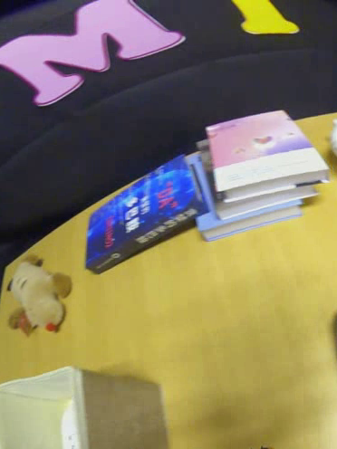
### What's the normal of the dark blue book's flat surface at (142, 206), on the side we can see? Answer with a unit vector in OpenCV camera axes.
(-0.61, -0.53, -0.58)

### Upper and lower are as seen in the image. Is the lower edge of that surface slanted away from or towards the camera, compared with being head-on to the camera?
towards

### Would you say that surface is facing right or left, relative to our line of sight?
left

